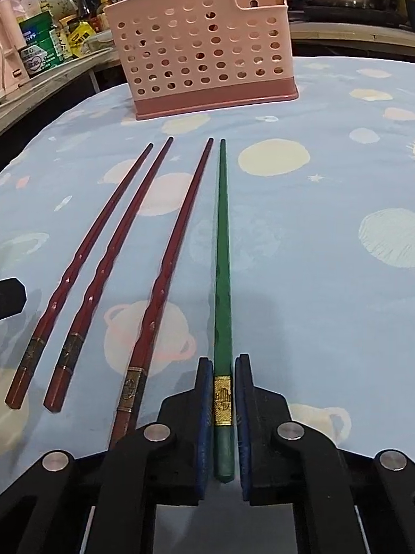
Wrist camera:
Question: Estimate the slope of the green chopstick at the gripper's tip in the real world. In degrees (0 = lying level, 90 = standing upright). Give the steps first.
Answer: Ends: upper (x=222, y=139); lower (x=224, y=482)
Axis, lower to upper (right, down, forward): [0.03, -0.73, 0.68]
Up: [-0.22, -0.64, -0.74]
Result: 2 degrees

